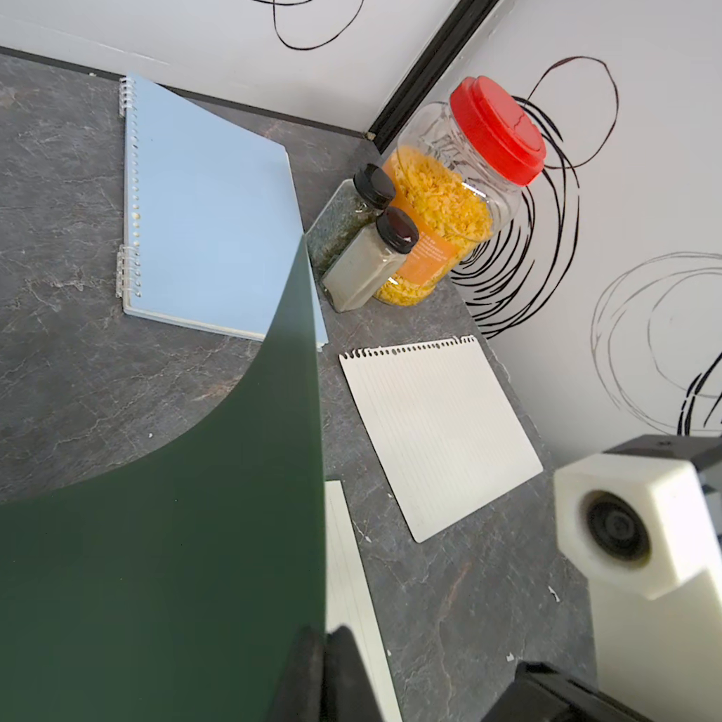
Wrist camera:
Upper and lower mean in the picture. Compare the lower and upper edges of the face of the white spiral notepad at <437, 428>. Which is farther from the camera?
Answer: upper
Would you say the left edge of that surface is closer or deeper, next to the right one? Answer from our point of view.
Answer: closer
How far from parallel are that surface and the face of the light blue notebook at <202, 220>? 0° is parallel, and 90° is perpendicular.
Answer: 2°
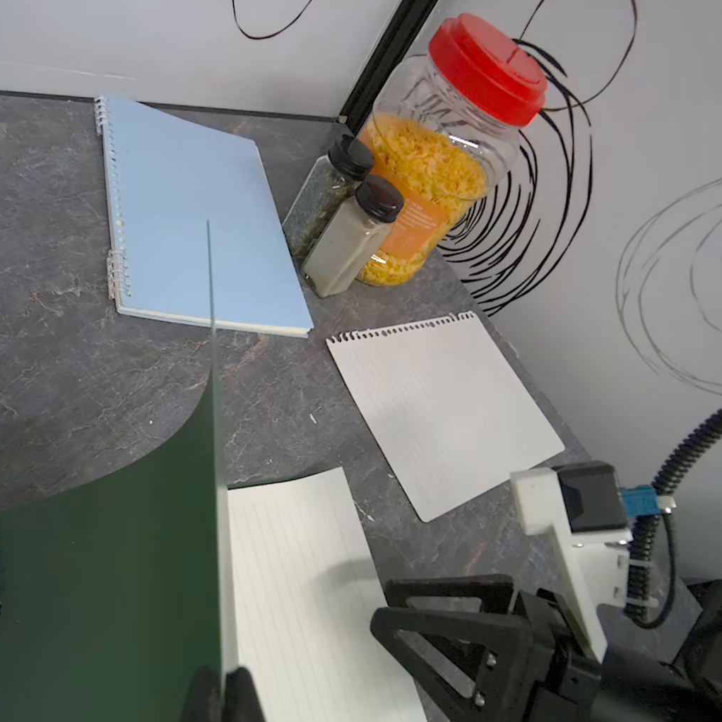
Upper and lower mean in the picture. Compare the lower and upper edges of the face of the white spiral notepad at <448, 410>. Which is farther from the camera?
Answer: upper
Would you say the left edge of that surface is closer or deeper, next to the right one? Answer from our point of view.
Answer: closer
